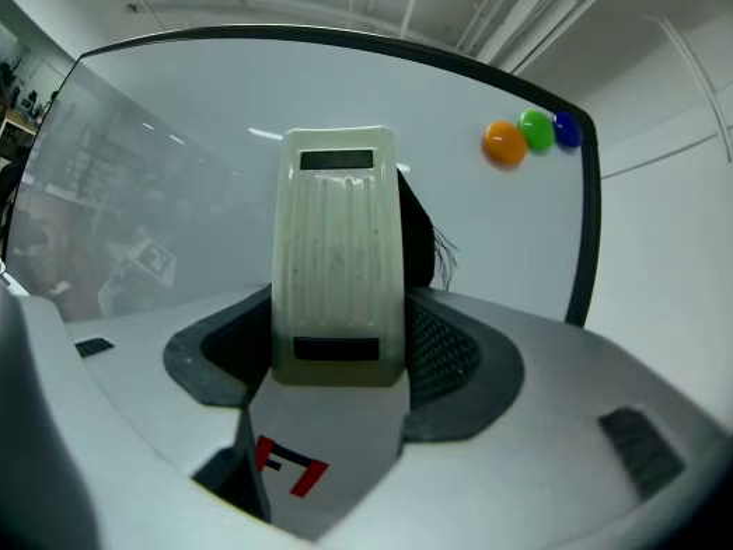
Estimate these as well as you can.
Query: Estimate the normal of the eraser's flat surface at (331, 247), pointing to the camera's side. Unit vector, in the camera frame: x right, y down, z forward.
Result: [0.04, 0.12, -0.99]
